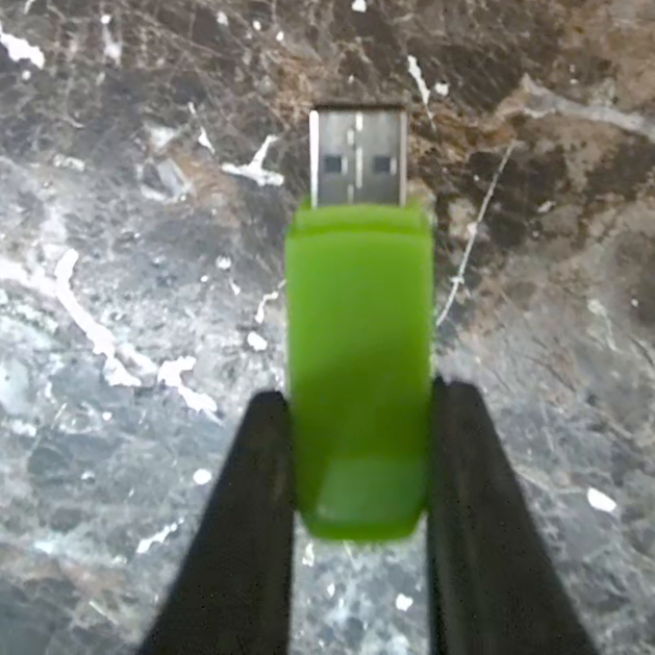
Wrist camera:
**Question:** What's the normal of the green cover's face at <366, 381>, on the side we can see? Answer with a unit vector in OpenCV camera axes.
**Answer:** [-0.02, 0.45, -0.89]

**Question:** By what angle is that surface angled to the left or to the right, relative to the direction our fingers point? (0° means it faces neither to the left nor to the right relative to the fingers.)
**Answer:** 2 degrees right

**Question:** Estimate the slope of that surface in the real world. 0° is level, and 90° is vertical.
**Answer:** 5 degrees

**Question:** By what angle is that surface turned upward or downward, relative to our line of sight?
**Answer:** 30 degrees down

